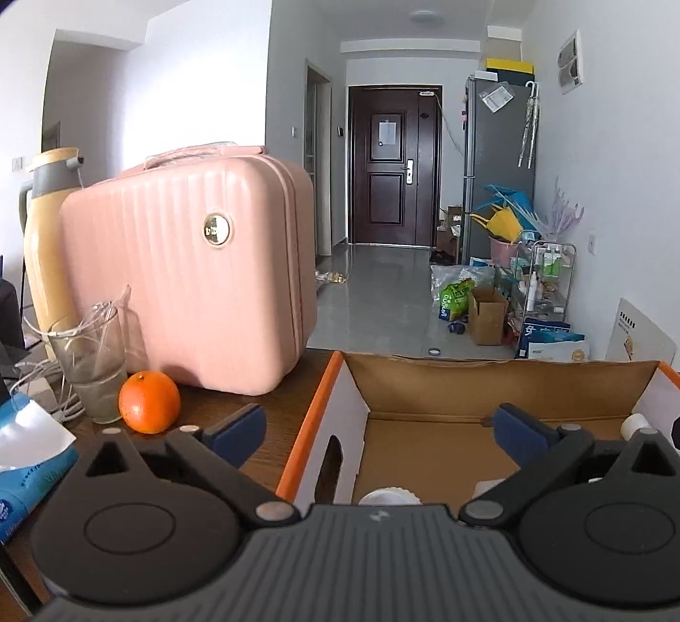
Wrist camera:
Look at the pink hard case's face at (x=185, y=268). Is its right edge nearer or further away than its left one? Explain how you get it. Normal (right, down, forward): (-0.20, 0.39, -0.90)
Result: Nearer.
